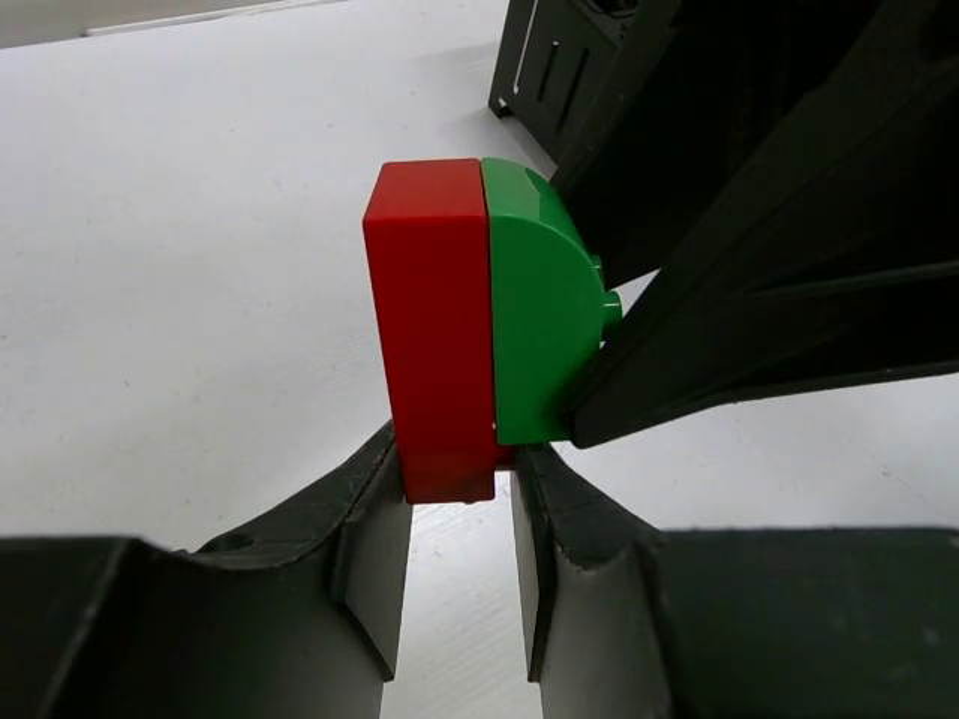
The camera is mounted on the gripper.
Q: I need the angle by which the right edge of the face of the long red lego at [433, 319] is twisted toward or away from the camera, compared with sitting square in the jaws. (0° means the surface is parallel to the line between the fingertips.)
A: Away by 3 degrees
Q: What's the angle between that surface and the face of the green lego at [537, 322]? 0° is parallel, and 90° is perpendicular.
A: 1 degree
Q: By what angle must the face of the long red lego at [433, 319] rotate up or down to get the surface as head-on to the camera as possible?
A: Turn it up by 32 degrees
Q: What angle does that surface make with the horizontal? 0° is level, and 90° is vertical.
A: 66 degrees
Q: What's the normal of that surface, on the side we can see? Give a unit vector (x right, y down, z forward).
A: (0.05, 0.58, -0.81)
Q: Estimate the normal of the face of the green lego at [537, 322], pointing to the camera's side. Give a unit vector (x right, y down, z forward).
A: (0.05, 0.56, -0.82)
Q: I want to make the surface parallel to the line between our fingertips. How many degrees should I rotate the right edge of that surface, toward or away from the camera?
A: Turn it toward the camera by 3 degrees
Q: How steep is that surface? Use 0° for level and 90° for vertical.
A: 65 degrees
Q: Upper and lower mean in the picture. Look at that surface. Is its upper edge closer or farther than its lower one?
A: Closer
